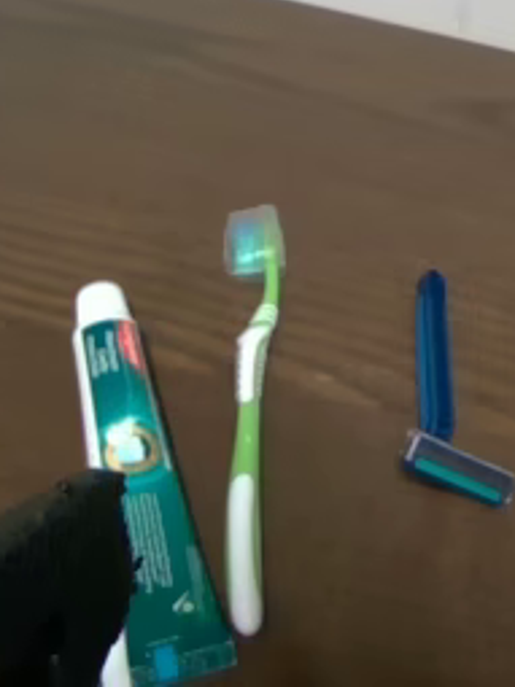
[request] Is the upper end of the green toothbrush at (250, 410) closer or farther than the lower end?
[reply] Farther
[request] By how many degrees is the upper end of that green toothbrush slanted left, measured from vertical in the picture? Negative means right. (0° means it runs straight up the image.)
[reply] -3
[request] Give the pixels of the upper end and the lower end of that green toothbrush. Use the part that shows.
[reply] (262, 205) and (238, 635)
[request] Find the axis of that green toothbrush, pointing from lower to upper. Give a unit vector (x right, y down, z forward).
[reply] [0.02, -0.69, 0.72]
